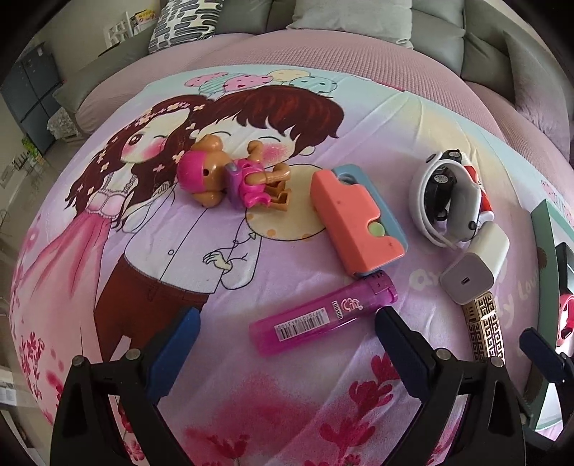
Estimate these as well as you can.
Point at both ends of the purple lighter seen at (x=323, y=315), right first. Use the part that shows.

(x=392, y=283) and (x=252, y=342)

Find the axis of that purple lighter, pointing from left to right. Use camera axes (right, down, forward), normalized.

x=0.93, y=-0.33, z=0.13

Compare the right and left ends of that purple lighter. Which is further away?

Right

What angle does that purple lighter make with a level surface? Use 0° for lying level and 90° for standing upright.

0 deg

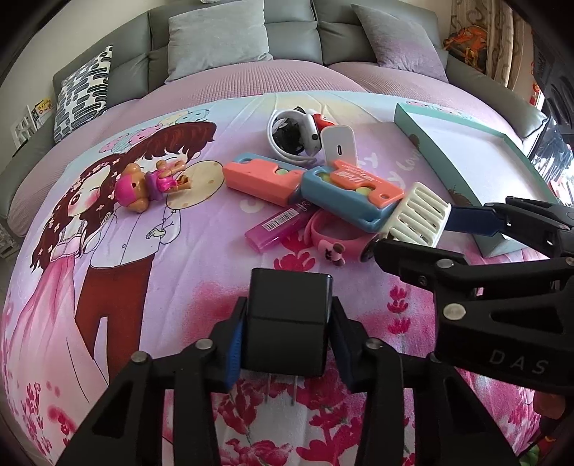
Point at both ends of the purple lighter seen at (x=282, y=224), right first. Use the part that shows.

(x=316, y=204) and (x=249, y=245)

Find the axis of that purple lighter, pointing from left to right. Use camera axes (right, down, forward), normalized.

x=0.78, y=-0.50, z=0.38

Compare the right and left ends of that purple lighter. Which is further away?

Right

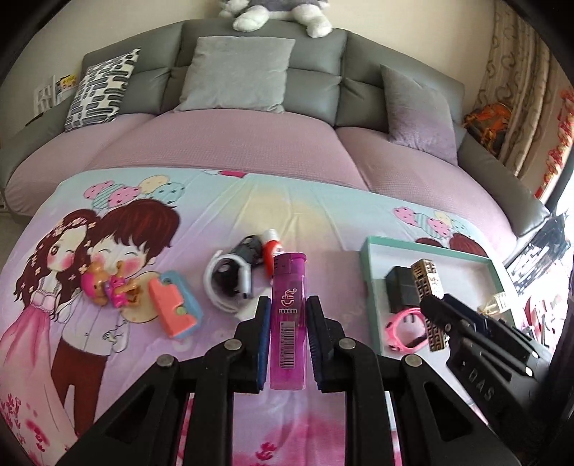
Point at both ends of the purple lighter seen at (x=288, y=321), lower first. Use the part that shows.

(x=286, y=390) and (x=289, y=252)

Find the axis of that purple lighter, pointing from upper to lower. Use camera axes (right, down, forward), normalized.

x=-0.02, y=0.88, z=-0.47

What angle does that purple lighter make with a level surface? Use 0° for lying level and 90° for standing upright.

17 deg

